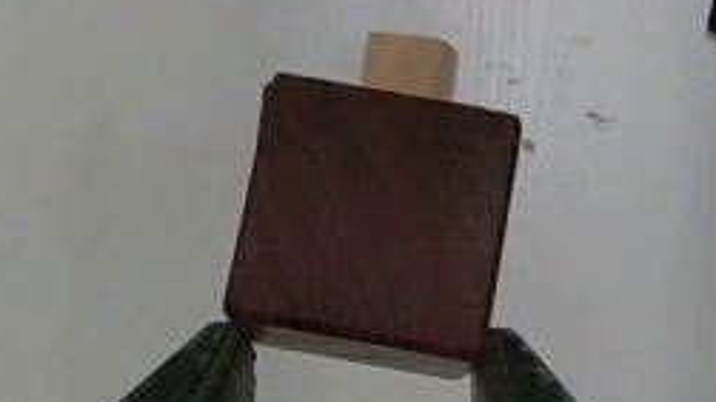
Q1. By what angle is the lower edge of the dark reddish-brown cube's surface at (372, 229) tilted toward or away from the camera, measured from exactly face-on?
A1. Toward by 11 deg

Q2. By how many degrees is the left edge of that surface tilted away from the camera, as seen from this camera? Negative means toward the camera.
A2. 2

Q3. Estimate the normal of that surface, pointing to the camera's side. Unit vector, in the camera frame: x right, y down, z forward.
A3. [-0.04, -0.22, -0.97]

